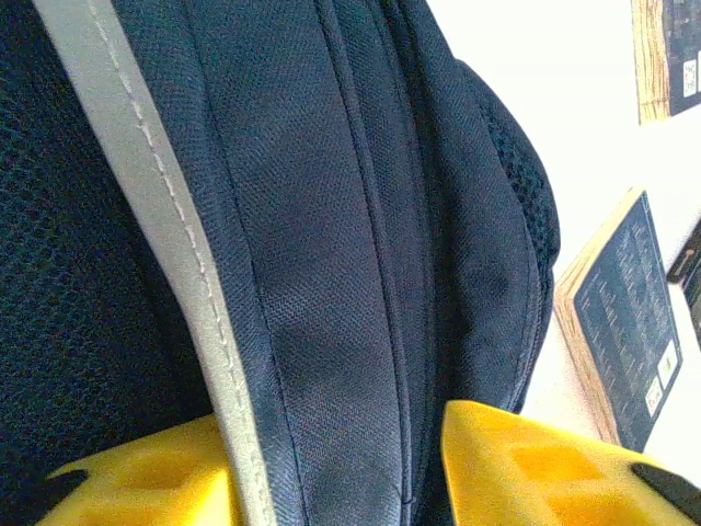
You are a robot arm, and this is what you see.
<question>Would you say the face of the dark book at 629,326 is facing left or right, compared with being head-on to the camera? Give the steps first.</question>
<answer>Normal (right, down, forward): x=0.57, y=0.07, z=-0.82
Result: Right.</answer>
